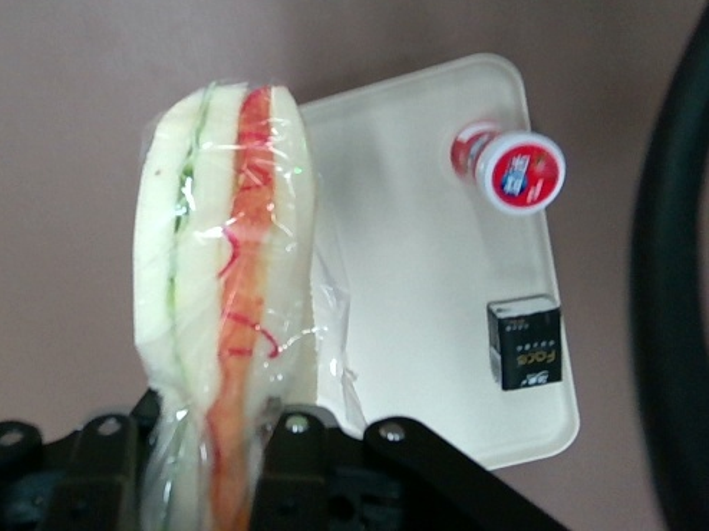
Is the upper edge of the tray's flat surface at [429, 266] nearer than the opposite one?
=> yes
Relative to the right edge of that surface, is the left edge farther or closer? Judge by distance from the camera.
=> closer
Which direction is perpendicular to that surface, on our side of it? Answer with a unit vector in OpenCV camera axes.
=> (0.14, 0.39, -0.91)
